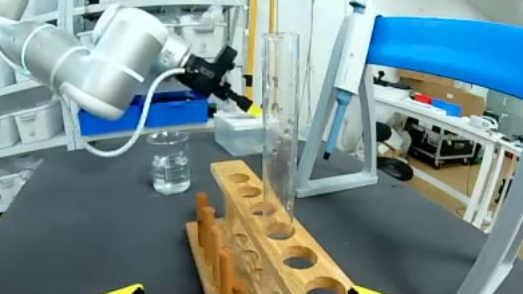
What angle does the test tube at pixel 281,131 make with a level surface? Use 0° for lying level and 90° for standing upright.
87 degrees.
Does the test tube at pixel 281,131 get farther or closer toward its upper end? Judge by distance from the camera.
Closer.
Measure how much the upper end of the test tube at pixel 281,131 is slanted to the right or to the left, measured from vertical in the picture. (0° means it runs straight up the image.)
0 degrees.
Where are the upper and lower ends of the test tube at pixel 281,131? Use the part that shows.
280,32 and 279,231
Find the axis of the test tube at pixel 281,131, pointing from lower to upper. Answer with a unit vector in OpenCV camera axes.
x=-0.01, y=-0.95, z=-0.33
